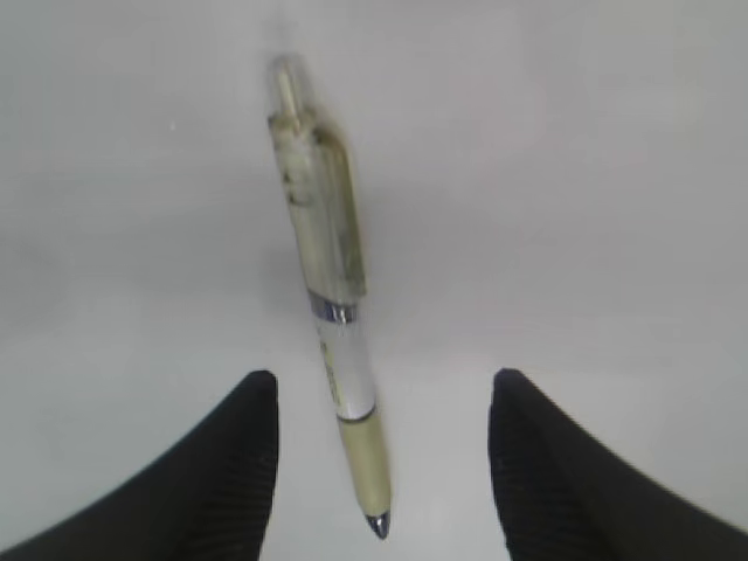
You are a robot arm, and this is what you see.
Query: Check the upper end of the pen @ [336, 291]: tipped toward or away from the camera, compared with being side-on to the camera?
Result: Toward.
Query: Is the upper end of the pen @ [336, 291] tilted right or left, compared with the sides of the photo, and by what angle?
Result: 10 degrees left.
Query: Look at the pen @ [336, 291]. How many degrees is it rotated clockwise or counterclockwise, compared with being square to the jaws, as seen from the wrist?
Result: 8 degrees counterclockwise.
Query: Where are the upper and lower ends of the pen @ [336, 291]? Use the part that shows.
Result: [293, 54] and [380, 539]
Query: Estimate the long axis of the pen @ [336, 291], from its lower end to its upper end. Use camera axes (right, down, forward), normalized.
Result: [-0.13, -0.87, -0.47]
